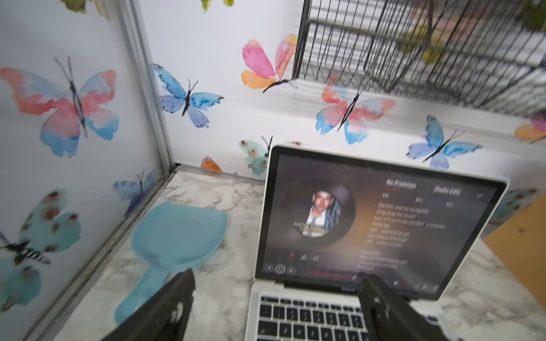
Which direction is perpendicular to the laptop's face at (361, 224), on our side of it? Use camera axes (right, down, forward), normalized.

[-0.05, 0.35, -0.94]

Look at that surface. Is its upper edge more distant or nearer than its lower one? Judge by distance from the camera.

nearer

